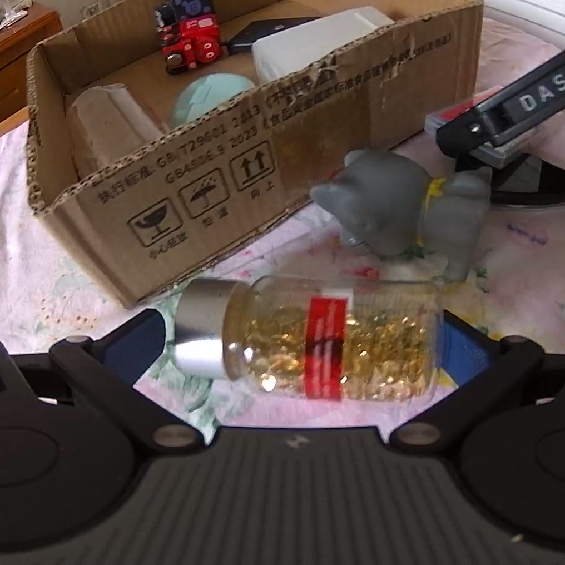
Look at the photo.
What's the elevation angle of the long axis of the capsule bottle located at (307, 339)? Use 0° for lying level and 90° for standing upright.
2°.

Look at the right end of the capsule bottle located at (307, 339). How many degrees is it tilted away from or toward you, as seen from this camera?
Toward by 12°.

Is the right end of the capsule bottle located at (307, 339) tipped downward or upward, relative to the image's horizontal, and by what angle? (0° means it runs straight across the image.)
Down by 6°.

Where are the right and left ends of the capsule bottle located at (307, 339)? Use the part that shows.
(440, 348) and (174, 321)

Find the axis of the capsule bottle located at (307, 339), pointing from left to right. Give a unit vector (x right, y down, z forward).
x=0.96, y=0.08, z=-0.25

